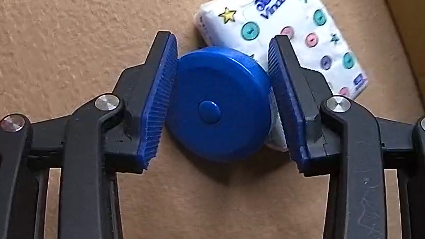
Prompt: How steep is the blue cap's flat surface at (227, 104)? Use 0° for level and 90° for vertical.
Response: 46 degrees

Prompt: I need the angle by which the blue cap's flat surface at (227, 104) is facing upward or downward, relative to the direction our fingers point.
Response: up by 12 degrees

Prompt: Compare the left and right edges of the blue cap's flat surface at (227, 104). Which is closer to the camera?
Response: right

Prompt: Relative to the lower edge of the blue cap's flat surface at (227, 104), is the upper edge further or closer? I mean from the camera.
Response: closer

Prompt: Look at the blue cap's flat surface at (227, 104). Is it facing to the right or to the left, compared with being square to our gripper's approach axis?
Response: left

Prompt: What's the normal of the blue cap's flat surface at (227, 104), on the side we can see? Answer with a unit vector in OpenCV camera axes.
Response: [-0.41, 0.49, -0.77]

